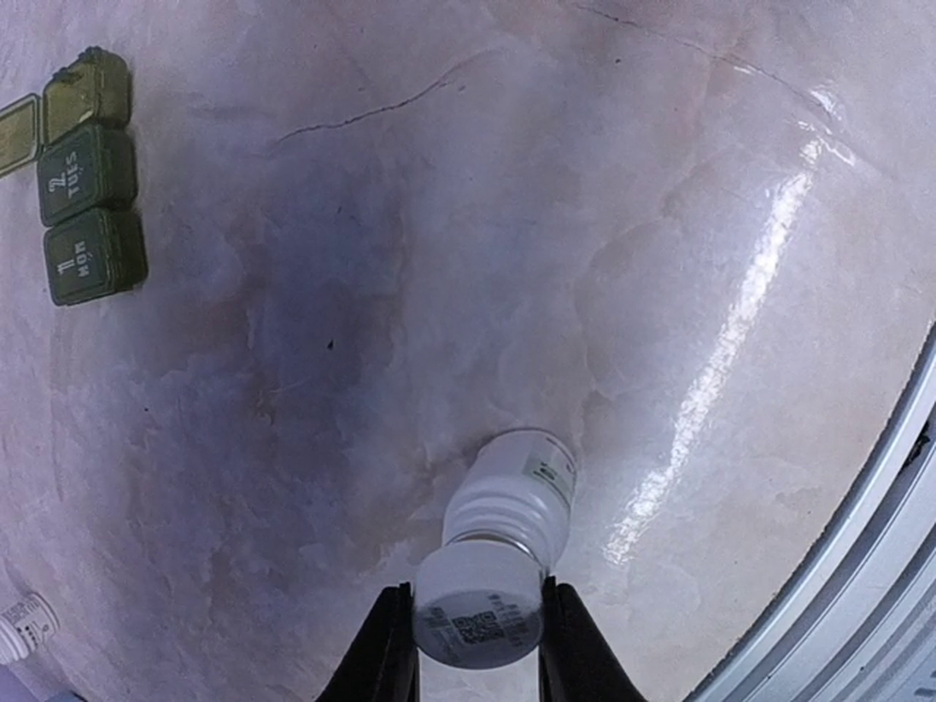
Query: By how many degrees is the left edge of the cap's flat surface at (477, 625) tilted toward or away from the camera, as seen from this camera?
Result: Away by 5°.
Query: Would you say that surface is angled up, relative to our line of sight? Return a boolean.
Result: False
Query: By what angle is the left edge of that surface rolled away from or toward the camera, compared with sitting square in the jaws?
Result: Away by 4°.
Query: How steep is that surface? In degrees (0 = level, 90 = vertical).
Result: 9°.
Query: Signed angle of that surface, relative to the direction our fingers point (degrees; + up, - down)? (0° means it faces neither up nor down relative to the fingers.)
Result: 12
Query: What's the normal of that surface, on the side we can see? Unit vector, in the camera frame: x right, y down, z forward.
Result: (-0.08, 0.24, -0.97)
